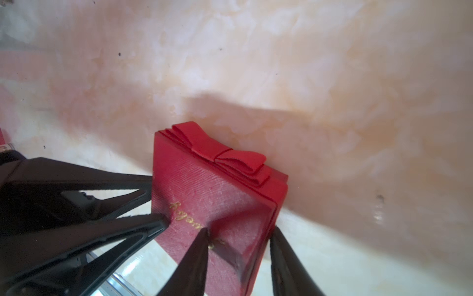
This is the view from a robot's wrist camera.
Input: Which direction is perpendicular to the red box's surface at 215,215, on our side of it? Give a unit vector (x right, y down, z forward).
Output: (-0.48, 0.19, -0.86)
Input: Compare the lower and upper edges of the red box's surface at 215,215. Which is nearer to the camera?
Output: the upper edge
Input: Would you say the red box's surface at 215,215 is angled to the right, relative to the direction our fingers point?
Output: no
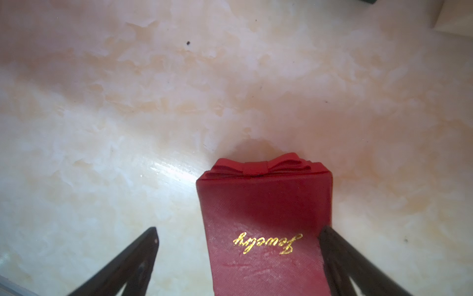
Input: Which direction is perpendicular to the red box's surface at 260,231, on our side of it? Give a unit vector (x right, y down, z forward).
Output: (-0.09, 0.17, -0.98)
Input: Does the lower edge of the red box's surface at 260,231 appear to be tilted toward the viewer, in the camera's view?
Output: no
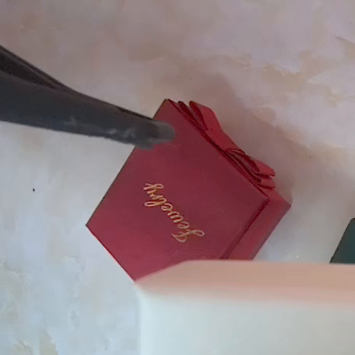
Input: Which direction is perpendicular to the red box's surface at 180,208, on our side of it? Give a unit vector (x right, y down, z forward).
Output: (-0.62, -0.13, -0.78)
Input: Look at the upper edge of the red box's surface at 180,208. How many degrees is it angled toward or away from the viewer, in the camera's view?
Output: 6 degrees away from the viewer
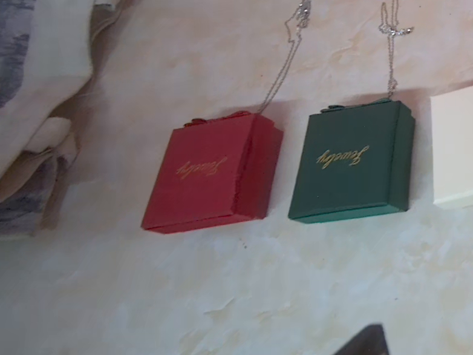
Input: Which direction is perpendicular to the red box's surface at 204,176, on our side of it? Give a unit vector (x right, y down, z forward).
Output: (-0.71, -0.30, -0.64)
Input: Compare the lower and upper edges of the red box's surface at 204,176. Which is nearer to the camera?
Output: the lower edge
